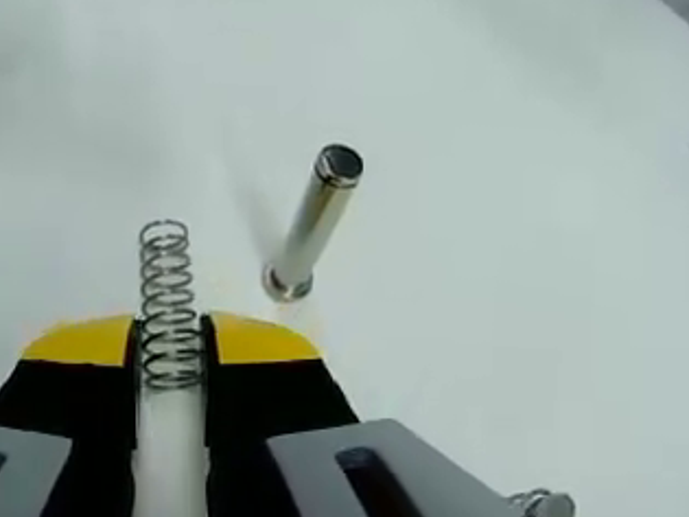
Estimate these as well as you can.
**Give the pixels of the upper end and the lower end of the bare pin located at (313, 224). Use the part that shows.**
(348, 146) and (275, 299)

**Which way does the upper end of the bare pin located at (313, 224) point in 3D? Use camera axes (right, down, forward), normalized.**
[0.32, -0.48, -0.82]

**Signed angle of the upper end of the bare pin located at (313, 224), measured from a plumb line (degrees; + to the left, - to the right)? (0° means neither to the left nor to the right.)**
-2

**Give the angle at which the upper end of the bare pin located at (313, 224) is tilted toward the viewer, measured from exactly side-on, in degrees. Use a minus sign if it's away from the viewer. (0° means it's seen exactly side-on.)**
56

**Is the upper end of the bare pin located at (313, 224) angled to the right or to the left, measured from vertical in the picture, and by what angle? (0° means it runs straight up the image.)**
26° right

